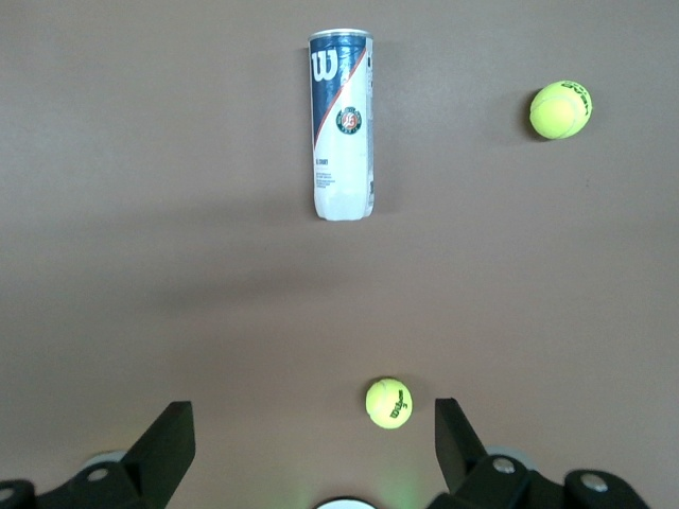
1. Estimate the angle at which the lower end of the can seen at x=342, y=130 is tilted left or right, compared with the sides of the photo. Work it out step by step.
Ends: lower x=344, y=220; upper x=340, y=29
Result: 1° right
